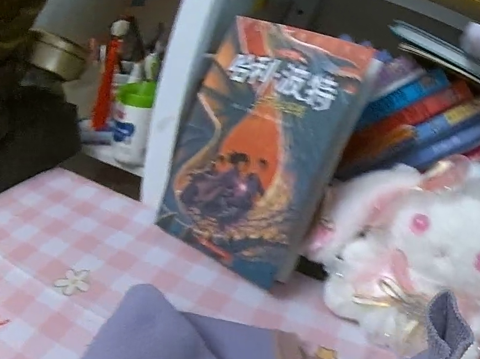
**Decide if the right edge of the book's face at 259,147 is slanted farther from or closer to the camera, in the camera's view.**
closer

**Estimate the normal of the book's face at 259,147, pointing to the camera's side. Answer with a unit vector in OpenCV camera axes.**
[-0.57, -0.07, -0.82]

